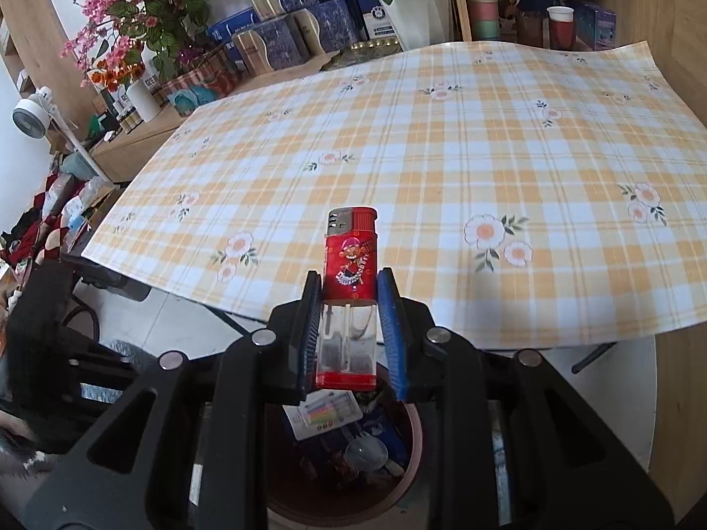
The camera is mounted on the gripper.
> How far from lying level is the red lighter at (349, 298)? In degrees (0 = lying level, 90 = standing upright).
15 degrees
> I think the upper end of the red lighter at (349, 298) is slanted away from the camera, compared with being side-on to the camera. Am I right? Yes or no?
yes
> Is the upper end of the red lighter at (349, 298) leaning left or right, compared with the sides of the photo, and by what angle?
right by 4 degrees
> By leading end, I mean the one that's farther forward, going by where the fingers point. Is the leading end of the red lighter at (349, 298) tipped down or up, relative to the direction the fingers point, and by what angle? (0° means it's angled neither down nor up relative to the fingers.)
up by 48 degrees
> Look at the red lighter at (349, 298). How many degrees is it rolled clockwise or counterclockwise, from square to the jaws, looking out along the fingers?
clockwise by 4 degrees
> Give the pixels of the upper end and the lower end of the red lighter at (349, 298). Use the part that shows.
(354, 206) and (343, 389)
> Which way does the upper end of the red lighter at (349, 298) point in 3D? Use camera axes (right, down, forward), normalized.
x=0.05, y=-0.96, z=0.28
